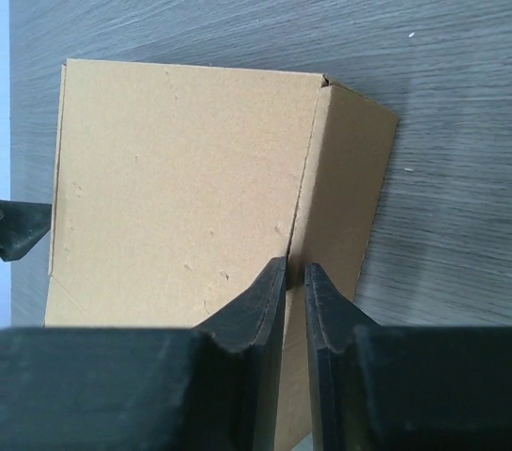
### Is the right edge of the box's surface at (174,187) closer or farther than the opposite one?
Closer.

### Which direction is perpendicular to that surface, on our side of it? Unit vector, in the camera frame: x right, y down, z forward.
(-0.71, 0.04, -0.71)

